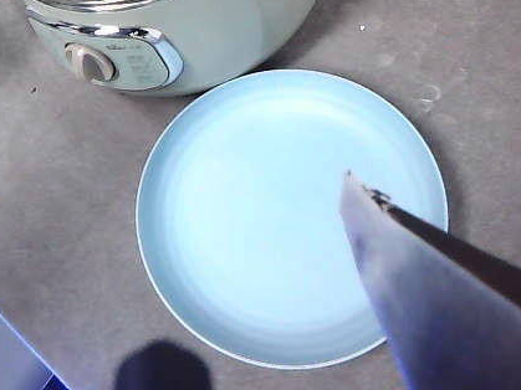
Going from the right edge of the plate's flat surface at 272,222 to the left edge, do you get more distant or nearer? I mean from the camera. More distant.
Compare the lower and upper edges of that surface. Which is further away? Upper.
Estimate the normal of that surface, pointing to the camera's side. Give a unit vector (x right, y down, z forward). (-0.16, -0.32, -0.94)
